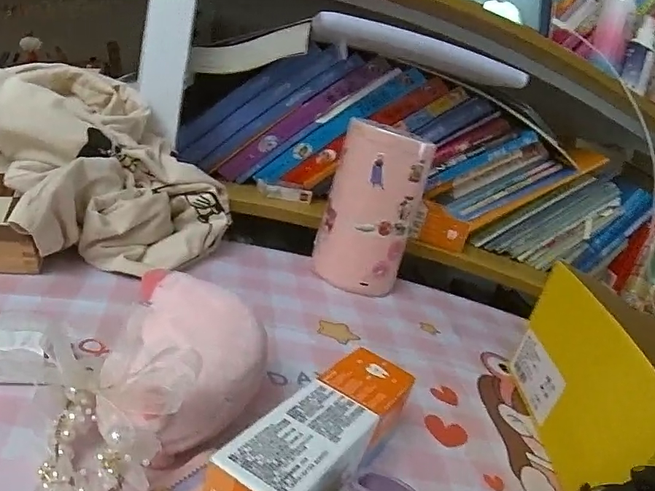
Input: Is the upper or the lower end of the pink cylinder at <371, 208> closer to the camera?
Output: Upper
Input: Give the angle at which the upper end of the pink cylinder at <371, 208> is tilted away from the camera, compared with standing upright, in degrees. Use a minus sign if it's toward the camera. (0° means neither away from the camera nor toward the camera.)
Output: 2
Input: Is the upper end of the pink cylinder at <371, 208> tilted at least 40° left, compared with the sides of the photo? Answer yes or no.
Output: No
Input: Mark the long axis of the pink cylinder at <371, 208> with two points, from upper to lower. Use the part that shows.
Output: <394, 128> and <346, 290>
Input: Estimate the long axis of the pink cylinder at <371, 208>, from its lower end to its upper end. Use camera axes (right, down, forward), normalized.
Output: x=0.26, y=-0.92, z=-0.30
